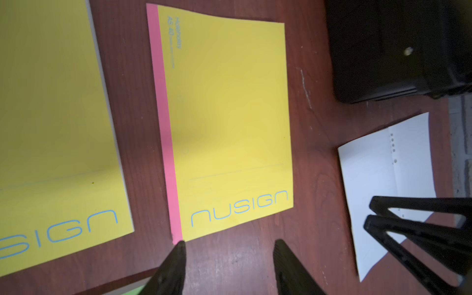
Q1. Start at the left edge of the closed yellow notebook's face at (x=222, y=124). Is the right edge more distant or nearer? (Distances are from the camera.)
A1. more distant

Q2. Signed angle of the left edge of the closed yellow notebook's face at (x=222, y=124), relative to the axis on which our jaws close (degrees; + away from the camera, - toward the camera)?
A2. -22

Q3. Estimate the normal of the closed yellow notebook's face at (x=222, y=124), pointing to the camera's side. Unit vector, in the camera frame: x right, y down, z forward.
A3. (0.39, -0.01, -0.92)

